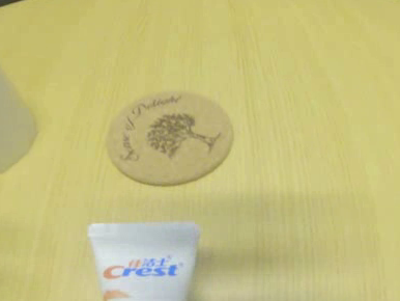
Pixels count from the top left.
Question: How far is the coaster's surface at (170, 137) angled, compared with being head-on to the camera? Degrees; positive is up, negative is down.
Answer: 38

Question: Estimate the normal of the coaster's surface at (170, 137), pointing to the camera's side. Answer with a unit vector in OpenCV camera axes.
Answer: [-0.04, -0.57, -0.82]

